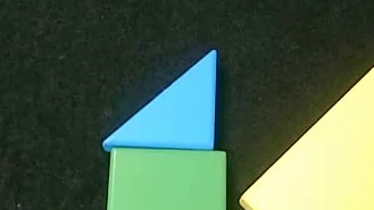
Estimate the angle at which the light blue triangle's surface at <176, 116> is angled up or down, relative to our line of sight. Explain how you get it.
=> Normal (right, down, forward): x=-0.03, y=-0.50, z=-0.86
Result: Up by 29 degrees
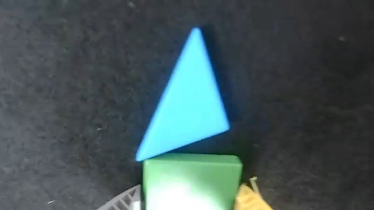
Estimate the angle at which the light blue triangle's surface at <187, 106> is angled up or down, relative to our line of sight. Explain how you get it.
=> Normal (right, down, forward): x=0.03, y=0.28, z=-0.96
Result: Down by 17 degrees
